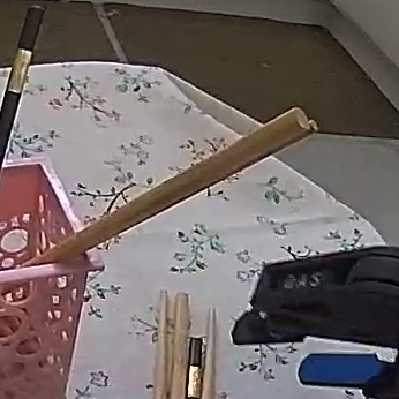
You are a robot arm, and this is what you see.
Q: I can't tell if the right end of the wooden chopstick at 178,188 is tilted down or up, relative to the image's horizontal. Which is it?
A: up
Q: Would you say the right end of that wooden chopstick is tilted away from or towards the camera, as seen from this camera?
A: towards the camera
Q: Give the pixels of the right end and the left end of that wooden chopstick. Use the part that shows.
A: 311,117 and 46,261
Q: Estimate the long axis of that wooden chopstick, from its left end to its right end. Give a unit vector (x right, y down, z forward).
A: [0.75, -0.39, -0.54]
